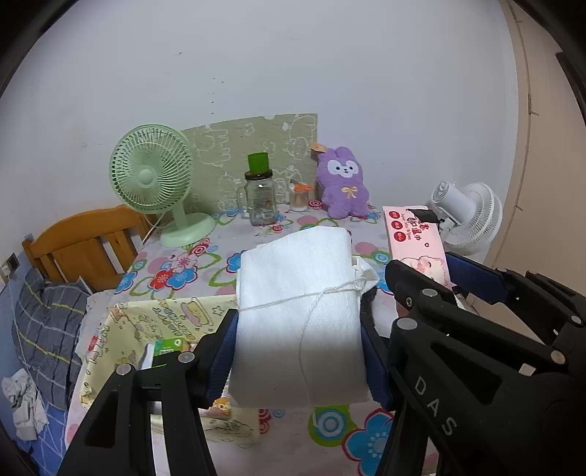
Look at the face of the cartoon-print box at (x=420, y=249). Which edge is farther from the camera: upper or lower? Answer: The upper edge.
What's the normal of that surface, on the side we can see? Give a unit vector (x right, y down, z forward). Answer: [-0.18, -0.59, -0.79]
